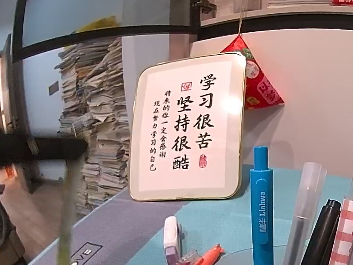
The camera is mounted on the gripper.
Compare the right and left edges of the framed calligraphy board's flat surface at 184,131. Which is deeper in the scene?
the left edge

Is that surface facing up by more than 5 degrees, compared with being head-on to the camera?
yes

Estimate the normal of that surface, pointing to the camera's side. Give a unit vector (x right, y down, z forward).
x=-0.42, y=-0.22, z=-0.88

